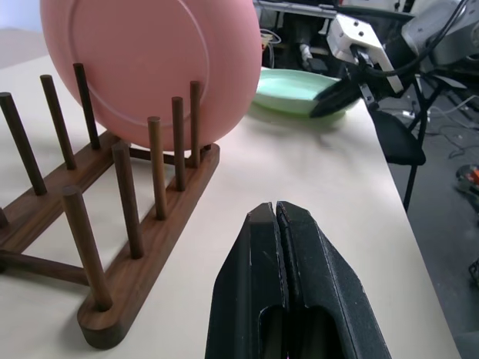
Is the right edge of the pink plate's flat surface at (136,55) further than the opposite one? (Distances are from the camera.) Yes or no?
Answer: no
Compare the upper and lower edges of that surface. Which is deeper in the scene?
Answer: the lower edge
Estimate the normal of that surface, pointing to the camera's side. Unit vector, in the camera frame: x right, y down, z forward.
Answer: (-0.20, 0.55, -0.81)
